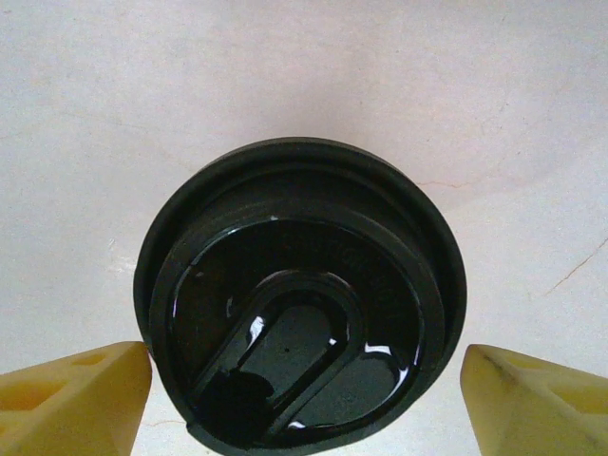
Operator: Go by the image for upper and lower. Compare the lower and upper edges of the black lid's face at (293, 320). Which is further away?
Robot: The lower edge
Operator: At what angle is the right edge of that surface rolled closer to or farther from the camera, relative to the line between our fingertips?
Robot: 0 degrees
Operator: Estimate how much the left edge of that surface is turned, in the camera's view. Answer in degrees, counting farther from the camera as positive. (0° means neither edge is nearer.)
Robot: 2
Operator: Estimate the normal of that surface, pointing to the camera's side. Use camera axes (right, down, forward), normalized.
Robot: x=-0.01, y=0.29, z=-0.96
